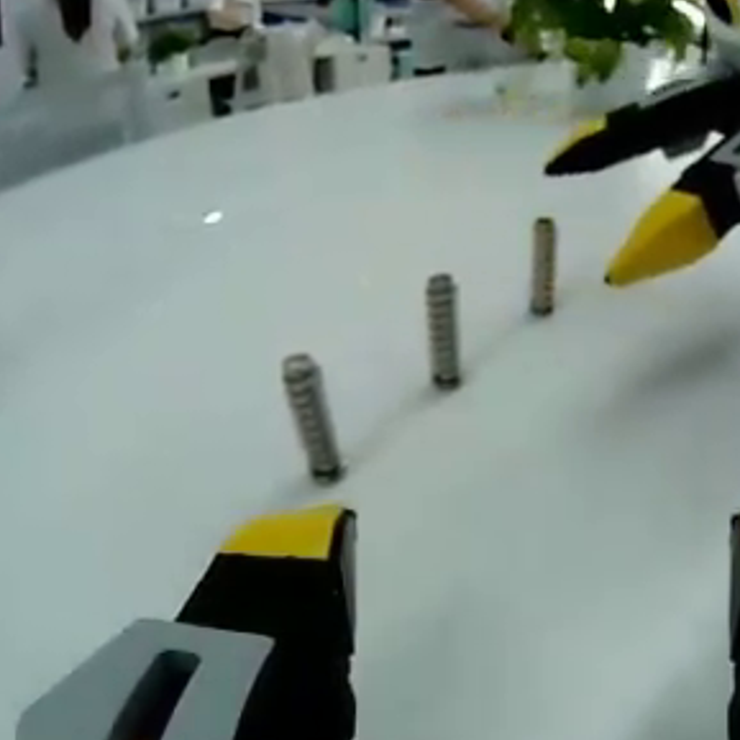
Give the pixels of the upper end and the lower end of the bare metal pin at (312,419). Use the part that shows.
(295,354) and (331,482)

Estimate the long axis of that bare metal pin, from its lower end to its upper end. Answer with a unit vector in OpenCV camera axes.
(-0.12, -0.79, -0.60)

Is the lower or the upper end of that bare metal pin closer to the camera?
upper

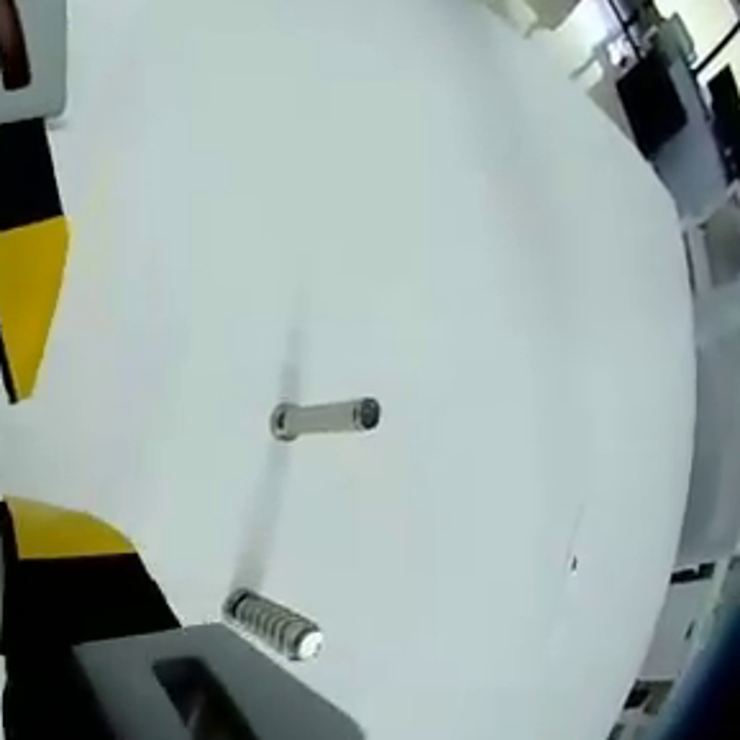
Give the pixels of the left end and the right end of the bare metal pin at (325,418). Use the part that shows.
(270,421) and (380,414)

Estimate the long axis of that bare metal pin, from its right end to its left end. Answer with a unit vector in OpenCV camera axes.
(-0.65, 0.10, 0.75)

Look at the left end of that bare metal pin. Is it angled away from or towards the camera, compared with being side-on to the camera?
away

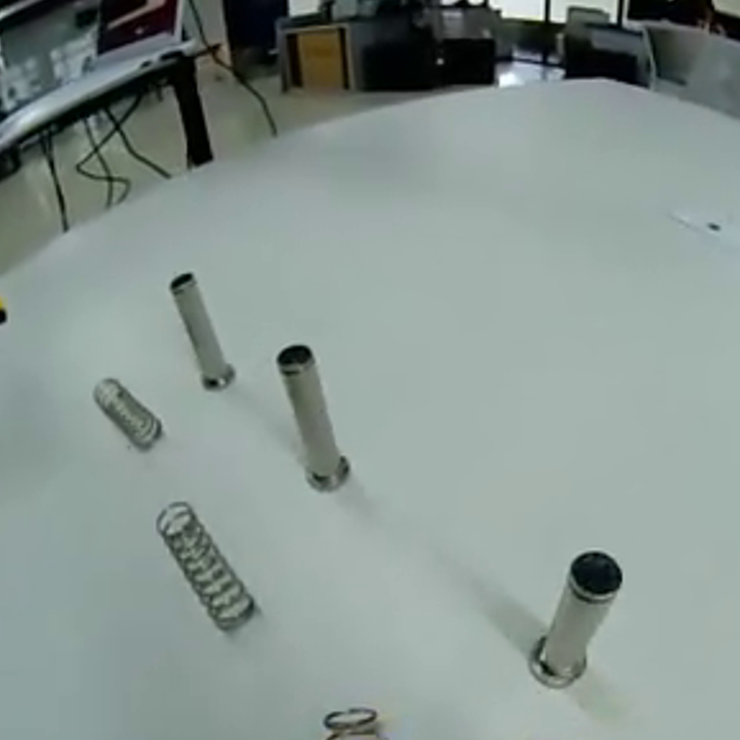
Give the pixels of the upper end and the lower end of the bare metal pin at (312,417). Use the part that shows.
(293,346) and (332,489)

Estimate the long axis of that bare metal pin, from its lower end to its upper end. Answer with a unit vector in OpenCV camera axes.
(-0.12, -0.77, -0.63)

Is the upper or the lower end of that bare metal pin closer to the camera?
upper

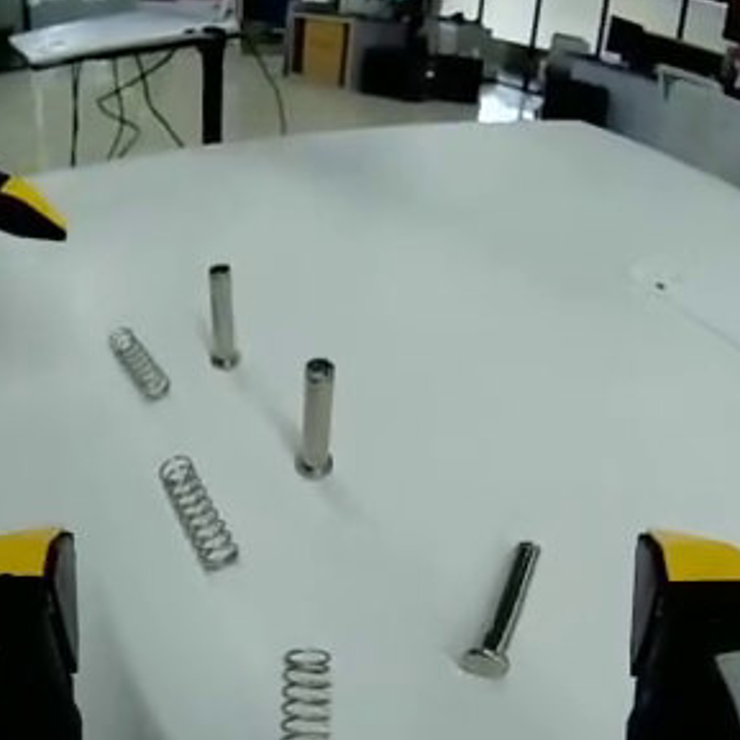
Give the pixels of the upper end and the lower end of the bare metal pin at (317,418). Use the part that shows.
(321,359) and (313,478)

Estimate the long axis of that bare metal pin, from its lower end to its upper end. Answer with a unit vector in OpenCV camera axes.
(0.11, -0.77, -0.63)

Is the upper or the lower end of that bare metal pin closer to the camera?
upper

